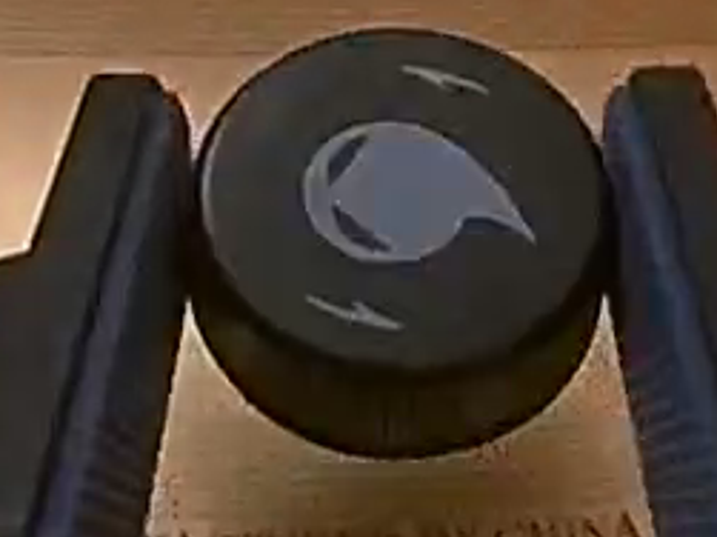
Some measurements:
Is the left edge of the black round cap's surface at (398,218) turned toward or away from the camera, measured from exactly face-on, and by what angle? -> 1 deg toward
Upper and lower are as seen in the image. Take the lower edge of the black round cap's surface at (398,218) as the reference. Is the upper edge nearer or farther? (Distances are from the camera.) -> farther
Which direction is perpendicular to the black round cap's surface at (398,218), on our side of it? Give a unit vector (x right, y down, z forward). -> (0.00, -0.34, -0.94)
